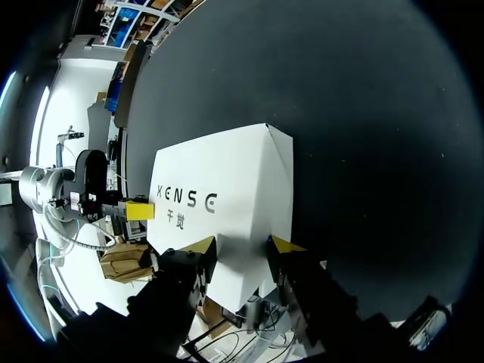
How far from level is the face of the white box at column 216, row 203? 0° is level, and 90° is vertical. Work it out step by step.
Normal (right, down, forward): x=-0.62, y=-0.14, z=-0.77
Up: x=-0.63, y=0.04, z=-0.78
Result: 11 deg

